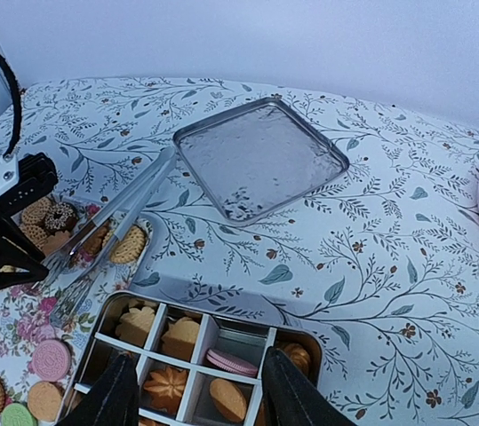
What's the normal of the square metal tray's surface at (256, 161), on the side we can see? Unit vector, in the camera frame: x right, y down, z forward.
x=-0.02, y=-0.59, z=-0.81

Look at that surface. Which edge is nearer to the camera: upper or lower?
the lower edge

